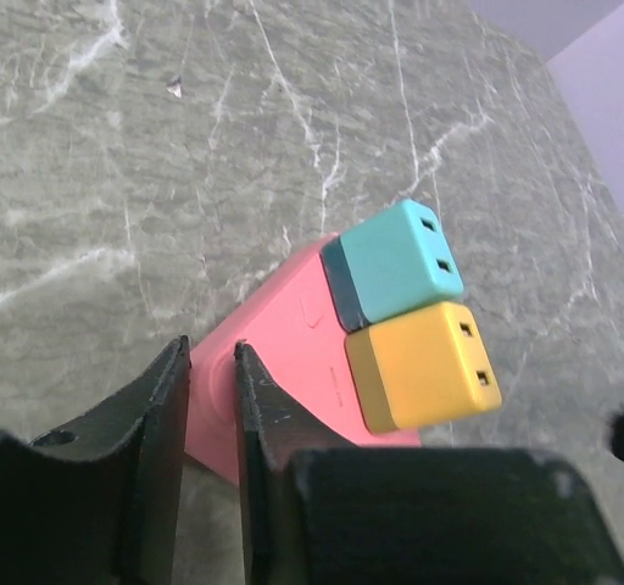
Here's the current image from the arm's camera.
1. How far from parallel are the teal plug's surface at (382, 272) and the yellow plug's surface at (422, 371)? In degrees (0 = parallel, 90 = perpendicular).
3 degrees
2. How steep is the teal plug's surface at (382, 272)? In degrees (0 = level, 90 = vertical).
75 degrees
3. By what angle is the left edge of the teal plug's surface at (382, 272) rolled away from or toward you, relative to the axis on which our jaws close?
away by 43 degrees
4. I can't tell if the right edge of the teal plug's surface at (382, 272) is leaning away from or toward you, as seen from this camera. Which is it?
toward
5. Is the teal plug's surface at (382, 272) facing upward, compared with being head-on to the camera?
yes
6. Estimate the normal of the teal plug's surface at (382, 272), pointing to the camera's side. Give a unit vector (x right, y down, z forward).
x=-0.56, y=-0.10, z=-0.82
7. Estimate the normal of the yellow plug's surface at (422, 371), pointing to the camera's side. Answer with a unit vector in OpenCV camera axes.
x=-0.52, y=-0.12, z=-0.85
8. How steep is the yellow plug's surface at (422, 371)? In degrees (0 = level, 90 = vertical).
73 degrees
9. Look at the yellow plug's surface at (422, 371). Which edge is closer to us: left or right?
right
